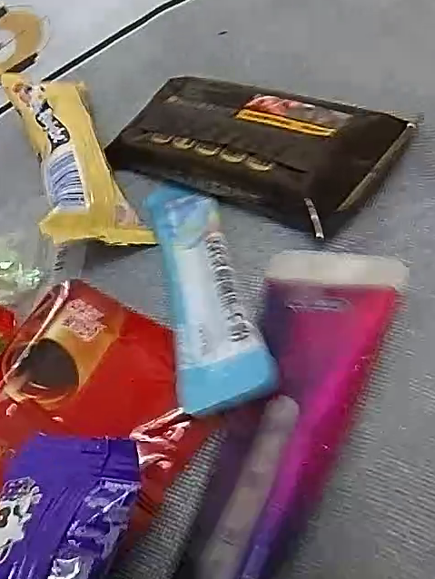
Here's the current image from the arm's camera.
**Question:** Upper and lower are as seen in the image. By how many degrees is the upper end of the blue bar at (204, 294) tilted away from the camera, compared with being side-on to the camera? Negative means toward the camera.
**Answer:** 53

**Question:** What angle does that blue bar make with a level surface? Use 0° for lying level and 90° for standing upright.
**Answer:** 8 degrees

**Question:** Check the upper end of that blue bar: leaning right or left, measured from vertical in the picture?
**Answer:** Left

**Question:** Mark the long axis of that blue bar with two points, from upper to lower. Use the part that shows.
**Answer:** (171, 180) and (234, 409)

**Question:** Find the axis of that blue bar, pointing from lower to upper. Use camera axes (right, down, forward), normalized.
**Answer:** (-0.17, -0.61, 0.78)

